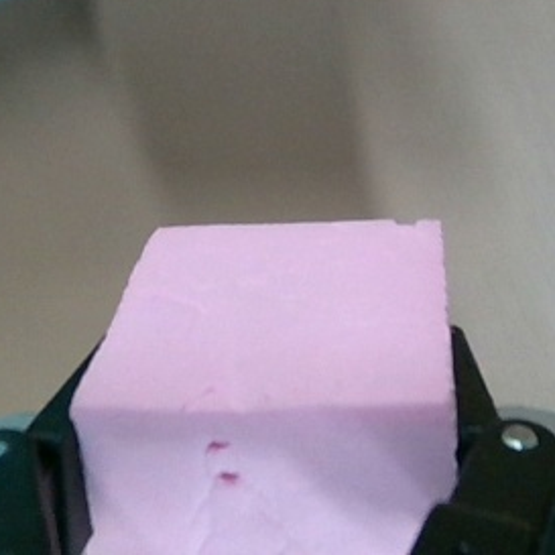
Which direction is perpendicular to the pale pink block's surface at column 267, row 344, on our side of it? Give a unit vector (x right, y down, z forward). x=-0.15, y=-0.83, z=-0.54
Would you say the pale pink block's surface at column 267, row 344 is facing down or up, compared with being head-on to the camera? Up
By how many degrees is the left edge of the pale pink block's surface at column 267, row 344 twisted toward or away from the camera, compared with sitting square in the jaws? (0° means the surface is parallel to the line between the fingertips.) 6° away from the camera
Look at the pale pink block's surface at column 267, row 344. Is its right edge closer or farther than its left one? Closer
